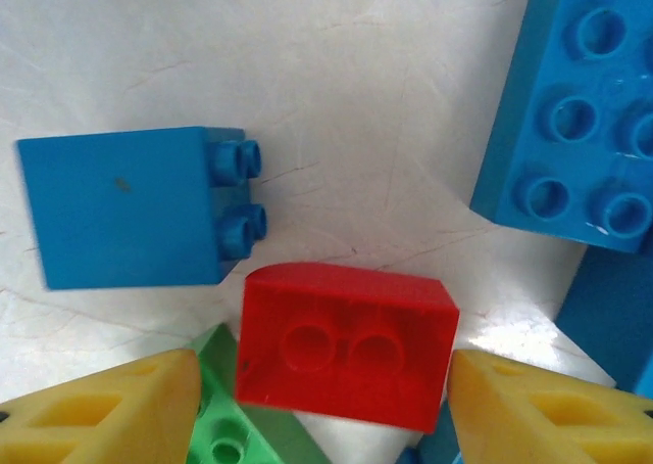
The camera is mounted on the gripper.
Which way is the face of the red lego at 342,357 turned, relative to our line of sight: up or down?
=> down
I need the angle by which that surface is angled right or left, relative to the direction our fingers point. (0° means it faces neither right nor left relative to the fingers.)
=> left by 5°
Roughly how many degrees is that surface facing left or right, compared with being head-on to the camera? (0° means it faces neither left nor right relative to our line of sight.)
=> left by 2°
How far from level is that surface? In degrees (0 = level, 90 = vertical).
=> 7°
